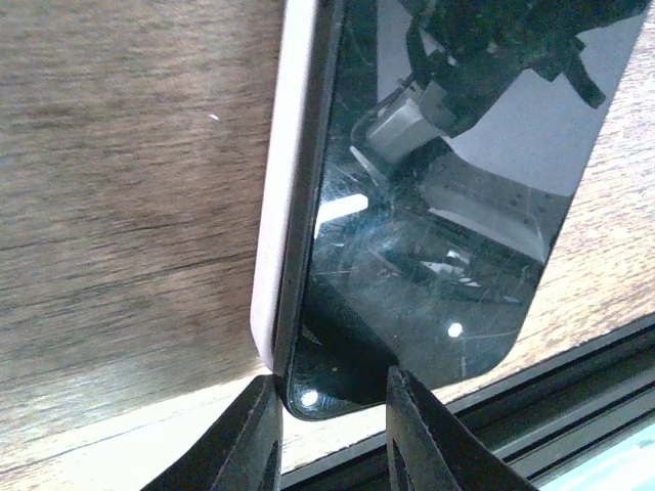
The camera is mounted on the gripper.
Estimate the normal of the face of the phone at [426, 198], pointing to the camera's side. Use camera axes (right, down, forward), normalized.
x=0.38, y=0.36, z=-0.85
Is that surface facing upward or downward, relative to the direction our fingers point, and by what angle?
1° up
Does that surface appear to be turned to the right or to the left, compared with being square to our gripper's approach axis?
right
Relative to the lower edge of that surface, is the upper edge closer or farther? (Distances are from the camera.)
closer
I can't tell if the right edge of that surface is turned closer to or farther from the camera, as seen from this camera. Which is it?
farther
